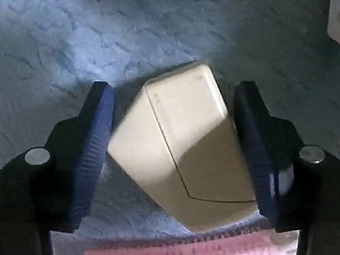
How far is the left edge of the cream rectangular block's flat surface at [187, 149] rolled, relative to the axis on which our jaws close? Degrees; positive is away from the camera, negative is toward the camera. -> -1
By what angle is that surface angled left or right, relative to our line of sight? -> Right by 5 degrees
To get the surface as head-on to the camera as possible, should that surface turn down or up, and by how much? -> Turn it up by 19 degrees
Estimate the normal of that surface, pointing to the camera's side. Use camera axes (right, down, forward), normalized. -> (0.03, 0.26, -0.97)
